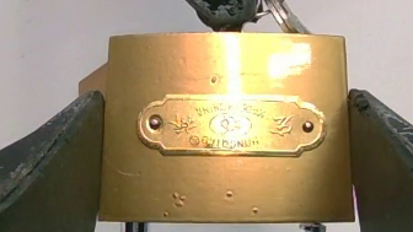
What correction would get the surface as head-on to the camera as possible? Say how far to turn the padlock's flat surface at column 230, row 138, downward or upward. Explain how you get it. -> Normal (right, down, forward): (-0.02, -0.08, -1.00)
Result: Turn it 2° down
